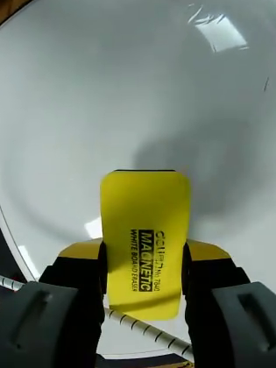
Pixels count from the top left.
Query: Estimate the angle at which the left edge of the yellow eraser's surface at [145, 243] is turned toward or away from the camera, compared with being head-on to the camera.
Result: 0°.
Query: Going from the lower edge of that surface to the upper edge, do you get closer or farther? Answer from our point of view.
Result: Closer.
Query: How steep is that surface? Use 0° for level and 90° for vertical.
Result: 6°.
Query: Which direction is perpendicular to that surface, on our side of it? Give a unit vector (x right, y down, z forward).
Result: (-0.04, 0.10, -0.99)
